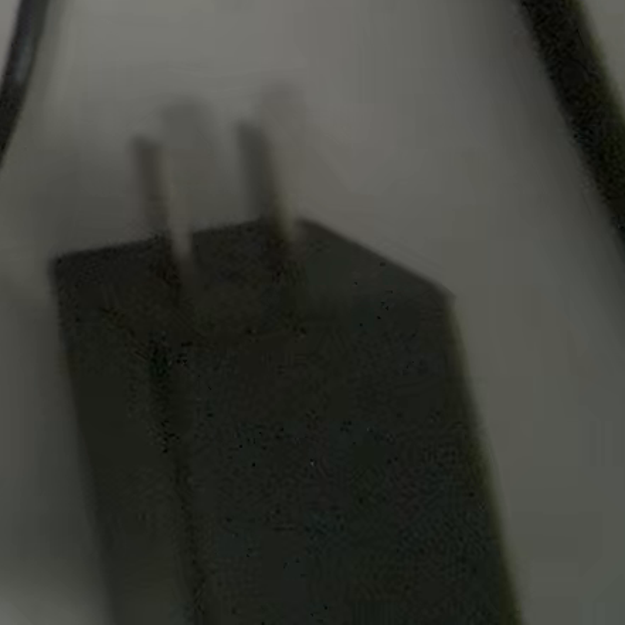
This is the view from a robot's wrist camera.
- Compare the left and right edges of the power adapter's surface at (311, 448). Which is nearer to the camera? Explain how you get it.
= Normal (right, down, forward): (0.50, 0.28, -0.82)
Result: Left
